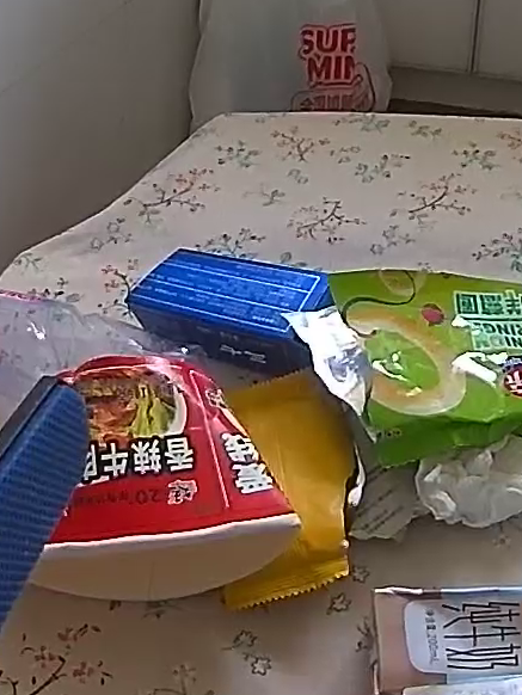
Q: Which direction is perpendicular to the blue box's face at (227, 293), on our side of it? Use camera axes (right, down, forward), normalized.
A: (-0.17, -0.69, -0.70)
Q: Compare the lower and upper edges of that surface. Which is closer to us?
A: Lower.
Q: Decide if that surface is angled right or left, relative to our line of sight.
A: Left.
